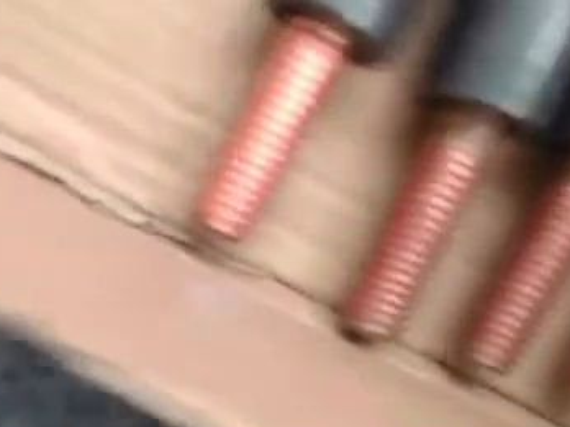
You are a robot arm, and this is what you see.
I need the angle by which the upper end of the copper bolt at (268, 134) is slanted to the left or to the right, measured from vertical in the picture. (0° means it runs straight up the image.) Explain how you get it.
Ends: upper (325, 22); lower (215, 235)
Result: 27° to the right.
